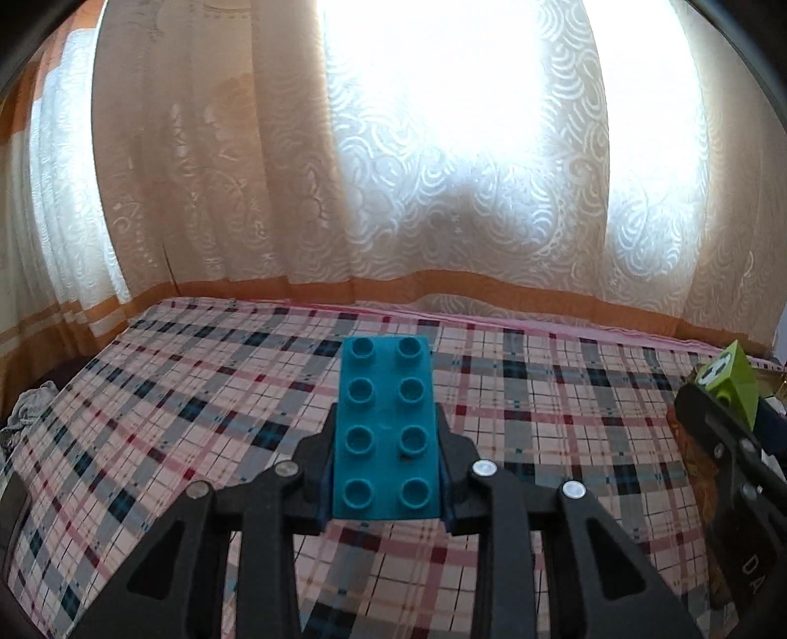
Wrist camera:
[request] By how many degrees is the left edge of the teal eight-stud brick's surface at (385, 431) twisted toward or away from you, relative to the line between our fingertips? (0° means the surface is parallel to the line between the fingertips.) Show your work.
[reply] Normal (right, down, forward): [0.01, -0.56, -0.83]
Line between the fingertips: [1.00, 0.01, 0.04]
Result: Away by 2°
